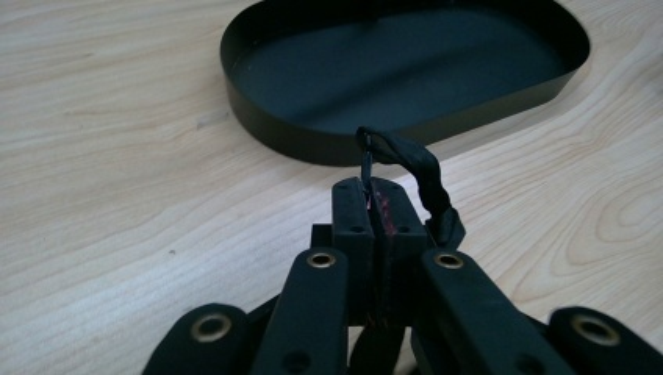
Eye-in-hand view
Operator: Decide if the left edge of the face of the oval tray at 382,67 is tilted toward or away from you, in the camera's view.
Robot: Toward.
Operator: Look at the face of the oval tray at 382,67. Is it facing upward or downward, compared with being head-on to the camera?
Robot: Up.
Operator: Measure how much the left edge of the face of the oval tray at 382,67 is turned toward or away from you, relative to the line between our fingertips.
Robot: 6 degrees toward.
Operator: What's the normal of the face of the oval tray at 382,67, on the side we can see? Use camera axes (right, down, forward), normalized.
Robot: x=0.11, y=-0.55, z=-0.83
